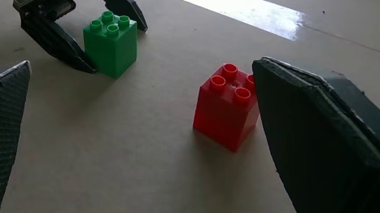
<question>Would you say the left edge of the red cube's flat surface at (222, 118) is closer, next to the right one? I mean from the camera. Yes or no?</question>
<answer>no</answer>
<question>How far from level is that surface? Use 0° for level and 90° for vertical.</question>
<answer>85 deg</answer>
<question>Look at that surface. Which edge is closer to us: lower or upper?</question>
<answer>upper</answer>
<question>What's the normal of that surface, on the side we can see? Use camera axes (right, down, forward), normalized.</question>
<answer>[-0.51, 0.51, -0.69]</answer>
